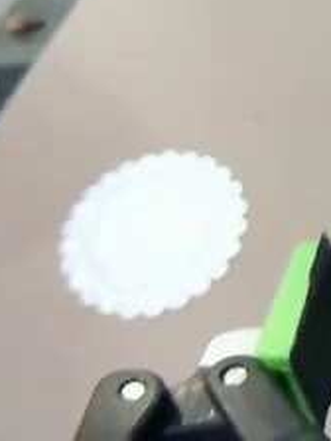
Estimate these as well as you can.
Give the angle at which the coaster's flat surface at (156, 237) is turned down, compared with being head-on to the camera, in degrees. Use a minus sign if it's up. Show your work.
Normal (right, down, forward): x=-0.37, y=-0.60, z=-0.71
Result: -39
